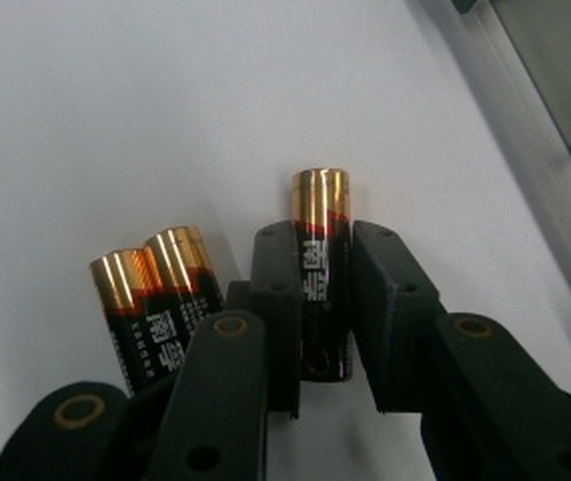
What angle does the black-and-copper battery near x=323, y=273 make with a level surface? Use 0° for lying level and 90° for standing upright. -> 4 degrees
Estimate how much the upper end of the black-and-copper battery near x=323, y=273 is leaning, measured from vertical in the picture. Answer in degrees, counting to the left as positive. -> 2
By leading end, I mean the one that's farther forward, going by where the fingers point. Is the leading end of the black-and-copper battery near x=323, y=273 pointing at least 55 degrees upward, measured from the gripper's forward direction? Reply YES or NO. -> YES
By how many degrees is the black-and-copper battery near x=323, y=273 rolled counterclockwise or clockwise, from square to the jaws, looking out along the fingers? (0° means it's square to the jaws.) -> CCW by 2 degrees
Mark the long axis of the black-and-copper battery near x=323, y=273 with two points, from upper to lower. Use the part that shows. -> x=319, y=169 and x=327, y=381
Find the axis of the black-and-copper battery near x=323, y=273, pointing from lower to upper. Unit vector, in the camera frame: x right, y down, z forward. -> [-0.03, -1.00, 0.07]
